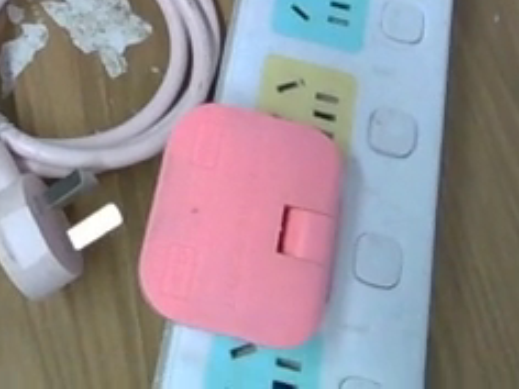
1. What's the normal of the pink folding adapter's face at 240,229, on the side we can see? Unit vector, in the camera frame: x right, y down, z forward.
x=0.17, y=-0.14, z=-0.98
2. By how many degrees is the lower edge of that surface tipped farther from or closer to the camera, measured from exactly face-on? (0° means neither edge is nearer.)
6 degrees closer
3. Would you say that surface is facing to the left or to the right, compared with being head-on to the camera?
right
